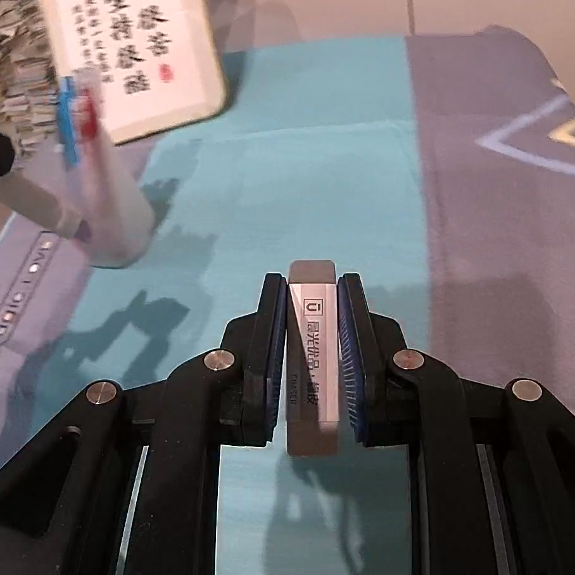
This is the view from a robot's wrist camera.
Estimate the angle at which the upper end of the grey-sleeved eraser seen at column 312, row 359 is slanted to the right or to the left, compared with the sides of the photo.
0°
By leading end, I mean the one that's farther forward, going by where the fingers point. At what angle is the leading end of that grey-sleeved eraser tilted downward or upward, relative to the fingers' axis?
upward by 56°
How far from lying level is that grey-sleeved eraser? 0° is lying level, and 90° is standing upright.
26°
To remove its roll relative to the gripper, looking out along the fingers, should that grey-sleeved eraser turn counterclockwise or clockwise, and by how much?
0°
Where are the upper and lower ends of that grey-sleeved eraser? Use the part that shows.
column 312, row 260 and column 312, row 456
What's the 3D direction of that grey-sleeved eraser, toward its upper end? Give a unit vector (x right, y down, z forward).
x=0.01, y=-1.00, z=0.07
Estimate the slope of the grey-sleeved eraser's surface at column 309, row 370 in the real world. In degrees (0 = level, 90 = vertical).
28°
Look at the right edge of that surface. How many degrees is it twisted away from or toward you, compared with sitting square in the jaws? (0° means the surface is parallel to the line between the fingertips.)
away from me by 1°
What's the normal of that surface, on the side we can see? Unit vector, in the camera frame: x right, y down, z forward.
x=-0.04, y=-0.07, z=-1.00
